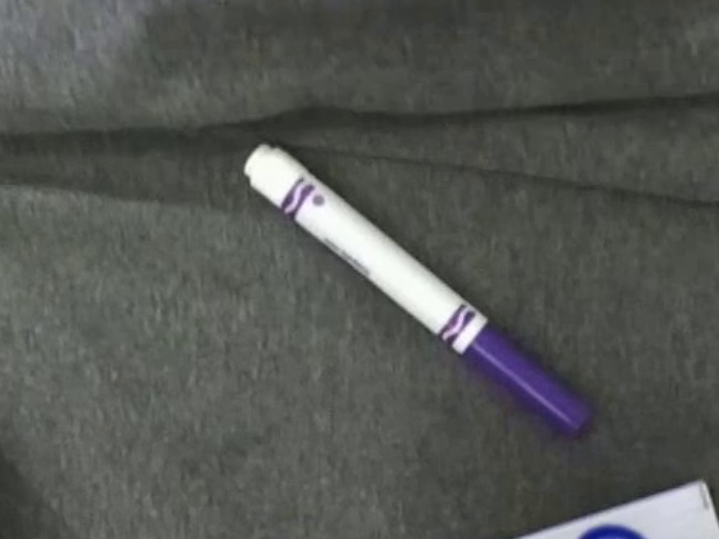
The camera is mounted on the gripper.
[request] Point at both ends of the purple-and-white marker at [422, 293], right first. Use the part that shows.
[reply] [584, 427] and [251, 153]
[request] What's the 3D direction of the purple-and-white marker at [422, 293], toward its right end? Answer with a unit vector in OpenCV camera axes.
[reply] [0.77, 0.62, -0.14]
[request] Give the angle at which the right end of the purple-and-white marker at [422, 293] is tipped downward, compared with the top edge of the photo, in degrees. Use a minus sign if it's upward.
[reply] 39
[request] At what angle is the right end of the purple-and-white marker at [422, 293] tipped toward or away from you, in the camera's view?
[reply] 5 deg toward me
